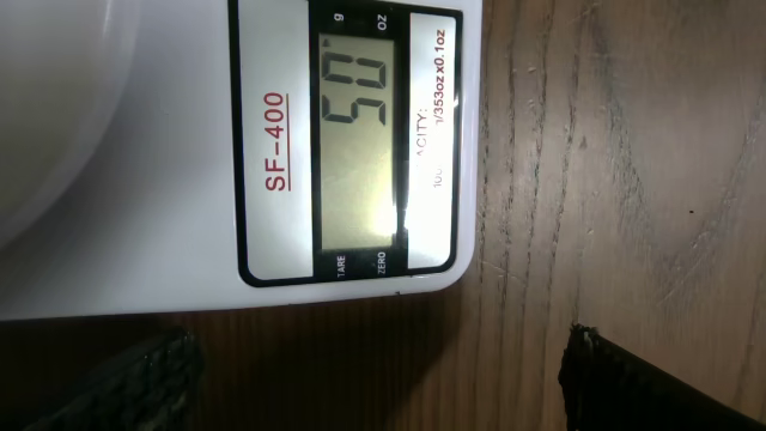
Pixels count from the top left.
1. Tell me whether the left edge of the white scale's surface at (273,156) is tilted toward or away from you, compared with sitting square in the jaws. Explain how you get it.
Normal (right, down, forward): [0.27, 0.12, -0.96]
Line between the fingertips: [1.00, 0.01, 0.00]
Result: toward
